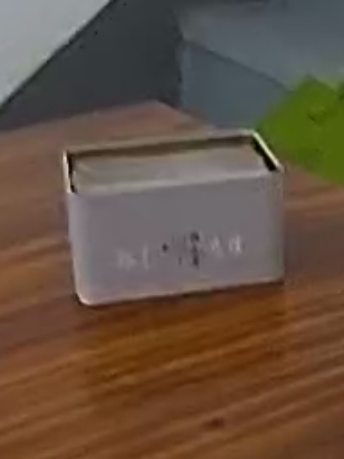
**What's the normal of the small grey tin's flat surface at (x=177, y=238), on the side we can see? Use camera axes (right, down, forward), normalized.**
x=0.14, y=0.30, z=-0.94

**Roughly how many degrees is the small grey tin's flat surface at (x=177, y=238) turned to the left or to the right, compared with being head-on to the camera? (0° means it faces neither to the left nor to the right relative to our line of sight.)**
Right by 9°.

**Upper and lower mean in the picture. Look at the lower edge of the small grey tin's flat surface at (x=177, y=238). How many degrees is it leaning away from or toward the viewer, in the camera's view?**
Away by 18°.

